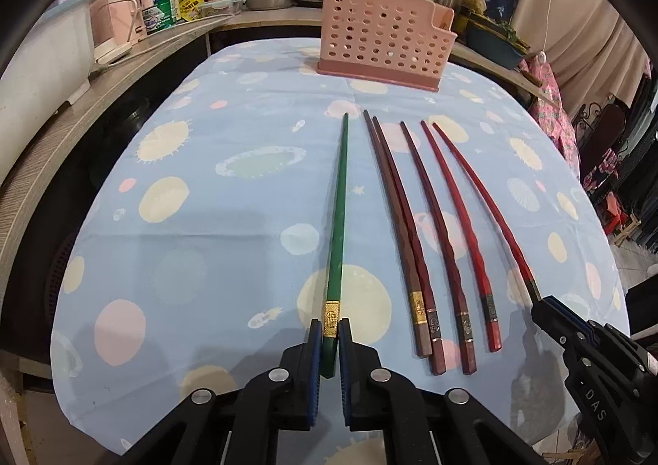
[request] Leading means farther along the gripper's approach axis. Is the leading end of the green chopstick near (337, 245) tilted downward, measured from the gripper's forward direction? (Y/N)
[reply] N
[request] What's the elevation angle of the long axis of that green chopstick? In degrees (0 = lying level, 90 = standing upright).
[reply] 2°
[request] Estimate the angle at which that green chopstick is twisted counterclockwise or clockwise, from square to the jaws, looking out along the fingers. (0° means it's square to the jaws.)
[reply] 6° CW
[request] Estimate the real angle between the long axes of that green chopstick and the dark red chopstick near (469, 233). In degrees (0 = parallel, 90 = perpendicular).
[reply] 7°
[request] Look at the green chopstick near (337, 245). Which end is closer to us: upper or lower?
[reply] lower
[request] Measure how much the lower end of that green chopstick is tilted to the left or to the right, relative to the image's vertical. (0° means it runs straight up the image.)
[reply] 4° left
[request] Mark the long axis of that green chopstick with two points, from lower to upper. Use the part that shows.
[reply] (326, 378) and (346, 113)
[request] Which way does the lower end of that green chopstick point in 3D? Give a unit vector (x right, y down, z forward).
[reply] [-0.08, 0.82, -0.57]
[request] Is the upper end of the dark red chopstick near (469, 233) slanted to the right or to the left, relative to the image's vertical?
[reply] left
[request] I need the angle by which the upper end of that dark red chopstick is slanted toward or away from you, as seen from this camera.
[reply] 33° away
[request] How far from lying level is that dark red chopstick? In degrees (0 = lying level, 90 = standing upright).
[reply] 0°
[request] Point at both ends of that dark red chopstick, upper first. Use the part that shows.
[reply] (421, 121) and (496, 351)
